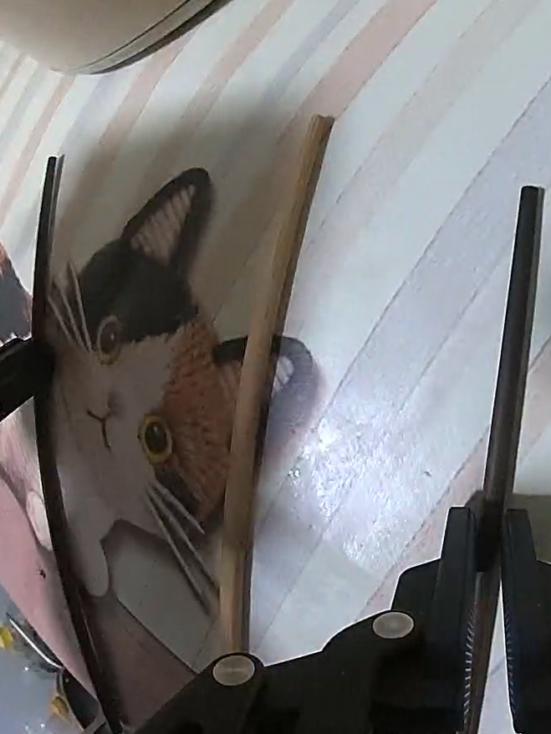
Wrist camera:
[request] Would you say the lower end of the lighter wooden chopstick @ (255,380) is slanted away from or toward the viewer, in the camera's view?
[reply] away
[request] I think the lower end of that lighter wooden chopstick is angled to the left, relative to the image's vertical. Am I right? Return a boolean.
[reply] true
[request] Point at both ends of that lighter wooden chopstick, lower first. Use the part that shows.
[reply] (231,651) and (323,115)
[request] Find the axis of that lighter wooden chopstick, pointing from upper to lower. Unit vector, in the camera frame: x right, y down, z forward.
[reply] [-0.19, 0.97, 0.14]
